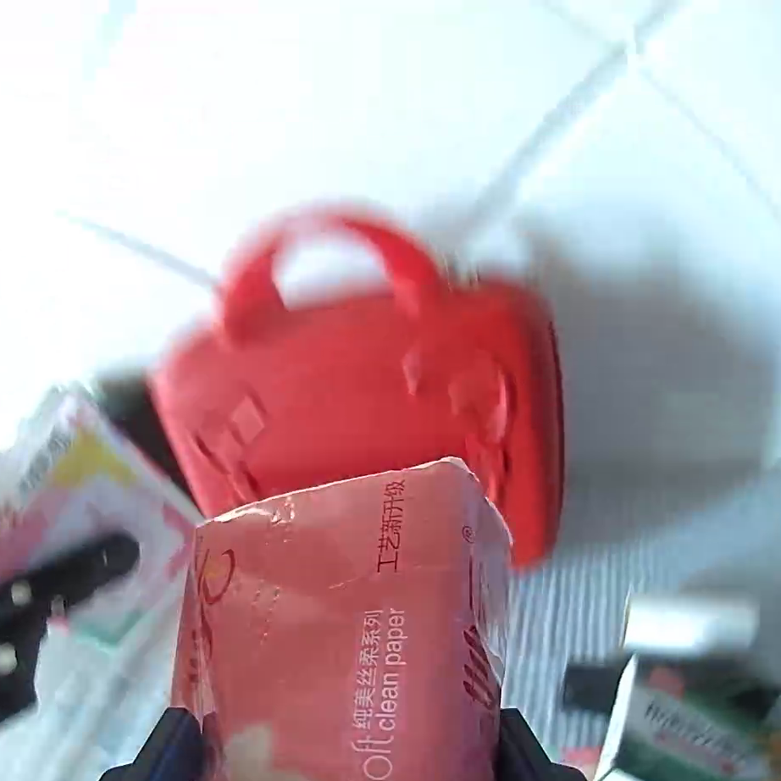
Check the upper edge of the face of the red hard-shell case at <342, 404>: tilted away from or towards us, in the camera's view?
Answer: Towards
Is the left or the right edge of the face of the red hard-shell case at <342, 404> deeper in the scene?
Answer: Left
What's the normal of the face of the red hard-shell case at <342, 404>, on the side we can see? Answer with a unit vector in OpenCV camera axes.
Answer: (-0.13, 0.38, -0.92)
